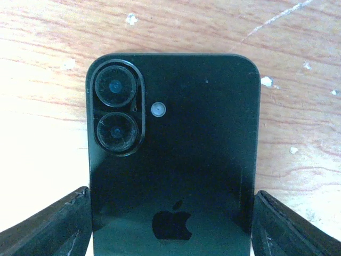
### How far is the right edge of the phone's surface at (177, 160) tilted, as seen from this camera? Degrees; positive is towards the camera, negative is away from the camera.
-3

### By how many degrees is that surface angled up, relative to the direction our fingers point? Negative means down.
20

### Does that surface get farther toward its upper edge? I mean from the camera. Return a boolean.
False

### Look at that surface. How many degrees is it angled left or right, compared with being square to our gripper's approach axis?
2 deg right

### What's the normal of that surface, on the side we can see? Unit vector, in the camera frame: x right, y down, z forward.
(0.02, 0.13, -0.99)

